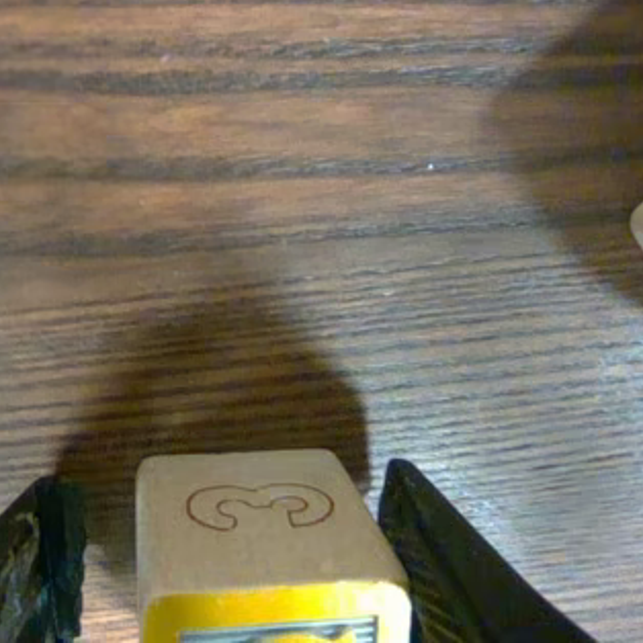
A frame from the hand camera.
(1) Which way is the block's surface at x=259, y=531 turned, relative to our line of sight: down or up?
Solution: Up
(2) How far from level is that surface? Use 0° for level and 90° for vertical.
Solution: 86°
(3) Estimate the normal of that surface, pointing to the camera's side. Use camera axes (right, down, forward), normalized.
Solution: (0.05, -0.93, -0.35)
